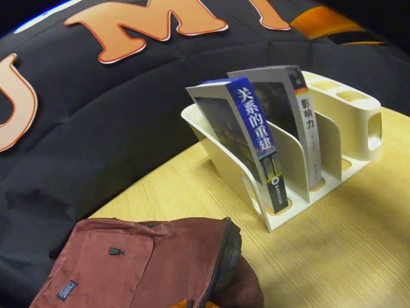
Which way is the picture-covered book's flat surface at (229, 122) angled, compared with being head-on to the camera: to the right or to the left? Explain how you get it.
Normal (right, down, forward): x=-0.86, y=0.48, z=-0.16
Result: to the left
